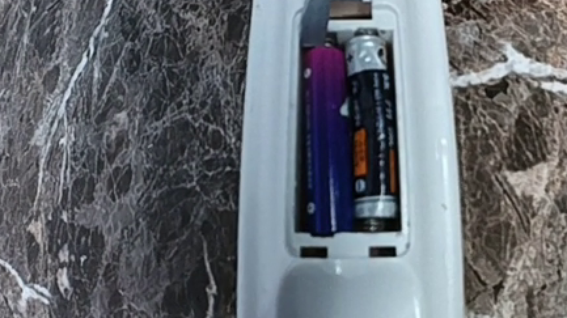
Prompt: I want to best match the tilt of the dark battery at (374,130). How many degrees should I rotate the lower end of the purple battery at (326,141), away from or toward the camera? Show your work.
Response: Ends: lower (330,234); upper (322,47)
Axis, upper to lower (right, down, forward): (0.02, 0.97, -0.23)
Other ends: lower (378,231); upper (368,30)
Other axis, upper to lower: (-0.01, 0.97, -0.22)
Result: 0°

